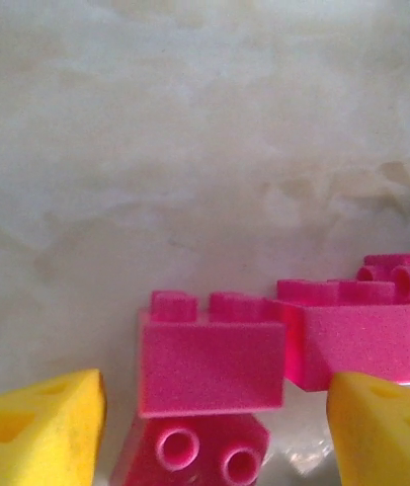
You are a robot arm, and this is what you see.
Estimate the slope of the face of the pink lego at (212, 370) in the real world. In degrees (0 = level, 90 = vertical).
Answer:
3°.
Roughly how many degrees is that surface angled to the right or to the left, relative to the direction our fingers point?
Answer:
12° right.
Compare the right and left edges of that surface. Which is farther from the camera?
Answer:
Right.
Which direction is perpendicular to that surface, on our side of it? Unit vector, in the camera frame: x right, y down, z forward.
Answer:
(0.15, -0.07, -0.99)
